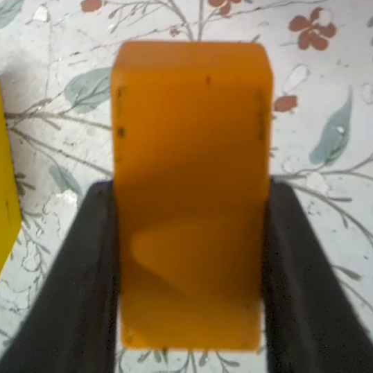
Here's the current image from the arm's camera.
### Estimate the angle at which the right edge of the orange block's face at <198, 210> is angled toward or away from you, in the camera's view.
2 degrees toward.

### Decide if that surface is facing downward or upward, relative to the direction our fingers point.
Up.

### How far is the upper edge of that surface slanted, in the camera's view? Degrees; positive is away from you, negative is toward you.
-40

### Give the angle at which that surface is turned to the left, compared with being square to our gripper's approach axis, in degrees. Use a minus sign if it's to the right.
3

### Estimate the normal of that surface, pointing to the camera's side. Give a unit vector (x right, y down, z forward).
[-0.04, 0.62, -0.78]

